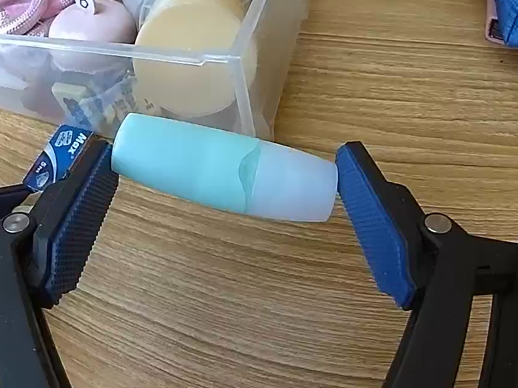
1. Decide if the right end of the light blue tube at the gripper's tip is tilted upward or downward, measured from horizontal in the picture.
downward
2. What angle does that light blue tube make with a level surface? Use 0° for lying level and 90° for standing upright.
20 degrees
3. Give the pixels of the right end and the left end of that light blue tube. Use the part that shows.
column 337, row 197 and column 114, row 140
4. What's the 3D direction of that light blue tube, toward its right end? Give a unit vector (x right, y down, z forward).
[0.96, 0.24, 0.15]
